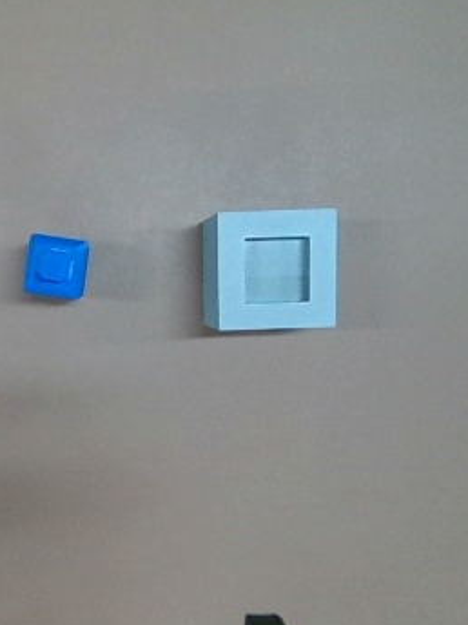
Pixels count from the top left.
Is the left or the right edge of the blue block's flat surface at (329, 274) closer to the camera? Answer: left
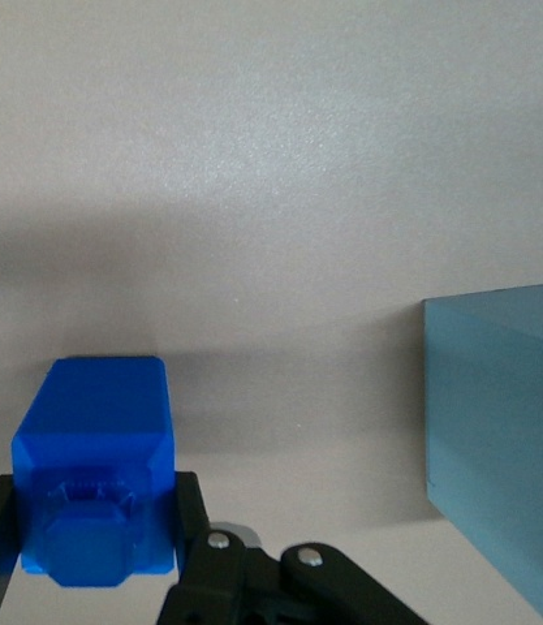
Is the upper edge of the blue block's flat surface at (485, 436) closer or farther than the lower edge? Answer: closer
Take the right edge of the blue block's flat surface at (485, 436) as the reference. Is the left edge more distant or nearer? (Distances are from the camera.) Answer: more distant
